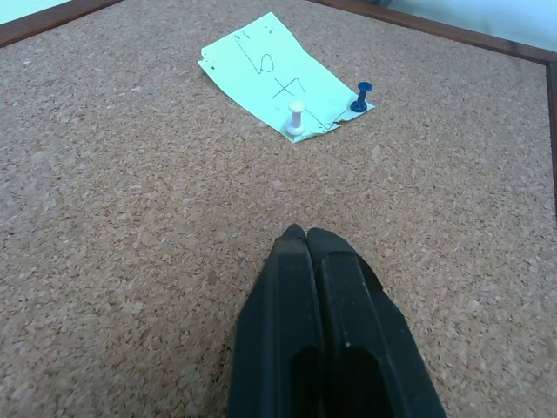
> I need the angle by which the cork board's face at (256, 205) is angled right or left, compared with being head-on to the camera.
Right by 3°.
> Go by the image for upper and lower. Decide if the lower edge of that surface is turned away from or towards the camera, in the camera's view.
Towards the camera.
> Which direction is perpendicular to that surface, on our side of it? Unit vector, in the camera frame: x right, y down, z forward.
[0.09, -0.64, -0.76]
